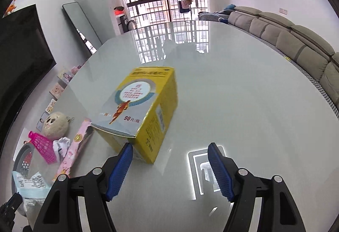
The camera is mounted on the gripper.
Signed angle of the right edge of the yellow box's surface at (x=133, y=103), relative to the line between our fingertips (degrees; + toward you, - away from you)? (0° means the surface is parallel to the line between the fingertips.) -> 6
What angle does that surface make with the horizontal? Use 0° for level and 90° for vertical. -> 2°
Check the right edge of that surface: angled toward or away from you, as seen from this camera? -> toward
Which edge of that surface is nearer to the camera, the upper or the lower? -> lower
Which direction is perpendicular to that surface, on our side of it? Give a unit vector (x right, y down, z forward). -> [-0.10, -0.64, -0.76]
